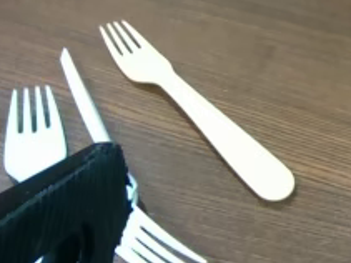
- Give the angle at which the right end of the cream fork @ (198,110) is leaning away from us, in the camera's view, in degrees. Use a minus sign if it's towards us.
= -34
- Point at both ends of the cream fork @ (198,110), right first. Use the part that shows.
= (289,194) and (104,23)
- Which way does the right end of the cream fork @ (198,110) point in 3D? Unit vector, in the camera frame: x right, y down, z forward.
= (0.59, 0.60, -0.54)
